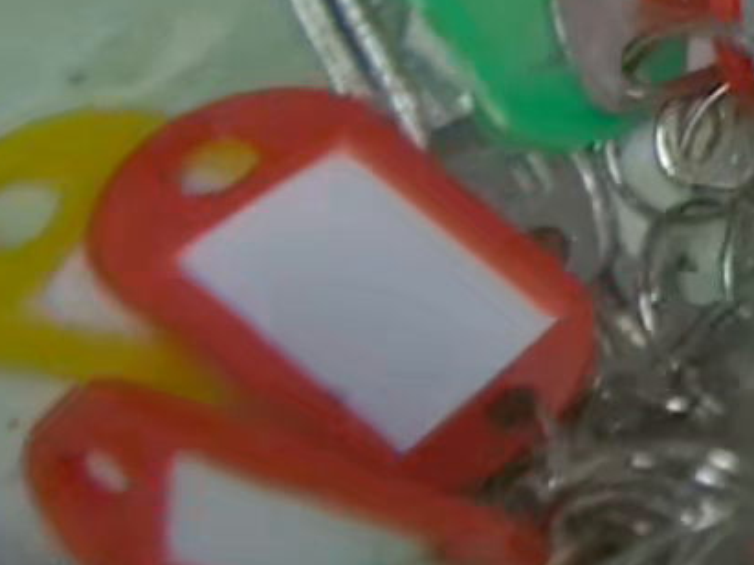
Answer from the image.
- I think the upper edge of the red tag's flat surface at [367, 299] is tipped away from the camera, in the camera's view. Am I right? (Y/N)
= N
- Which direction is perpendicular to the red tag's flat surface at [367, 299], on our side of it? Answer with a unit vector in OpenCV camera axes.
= x=0.11, y=0.43, z=-0.89
